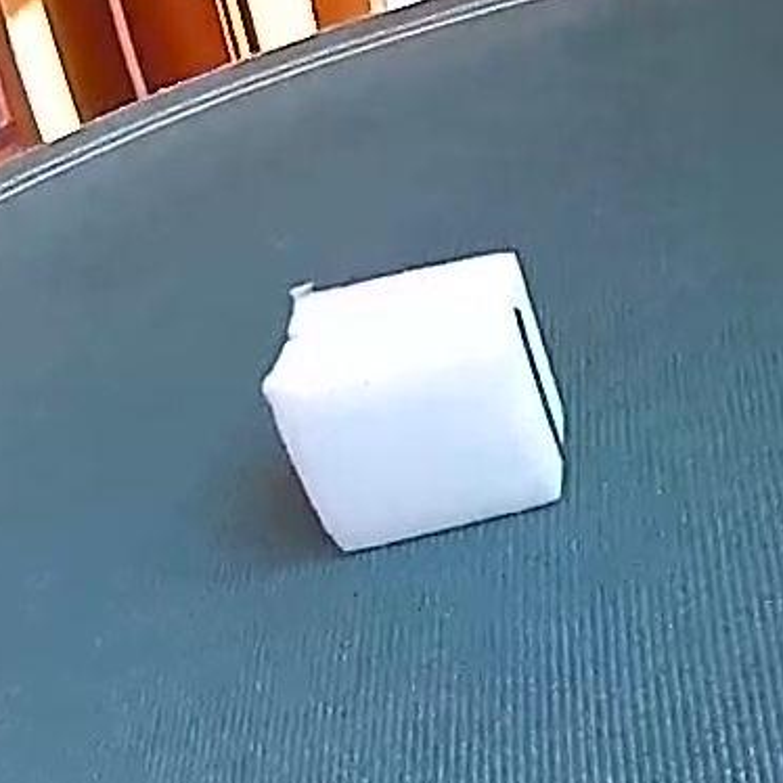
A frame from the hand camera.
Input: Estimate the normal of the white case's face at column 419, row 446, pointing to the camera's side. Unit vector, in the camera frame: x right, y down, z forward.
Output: (-0.11, 0.55, -0.83)
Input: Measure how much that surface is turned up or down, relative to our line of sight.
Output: down by 36°
